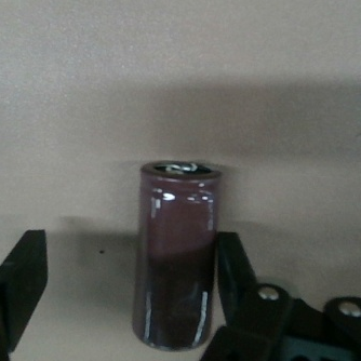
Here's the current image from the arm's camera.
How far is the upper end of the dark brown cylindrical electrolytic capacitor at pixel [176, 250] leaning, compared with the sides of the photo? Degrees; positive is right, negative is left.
3
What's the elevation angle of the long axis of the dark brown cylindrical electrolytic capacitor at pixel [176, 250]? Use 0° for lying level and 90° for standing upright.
0 degrees
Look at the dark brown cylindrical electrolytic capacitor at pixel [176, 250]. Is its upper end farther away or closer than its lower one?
Closer
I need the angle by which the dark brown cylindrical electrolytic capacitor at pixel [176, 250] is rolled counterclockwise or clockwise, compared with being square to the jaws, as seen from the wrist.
Clockwise by 4 degrees
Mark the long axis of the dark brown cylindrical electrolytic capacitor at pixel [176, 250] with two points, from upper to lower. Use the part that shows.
[181, 162] and [171, 349]
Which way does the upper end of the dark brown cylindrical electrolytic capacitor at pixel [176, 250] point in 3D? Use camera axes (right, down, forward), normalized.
(0.05, -0.97, -0.22)
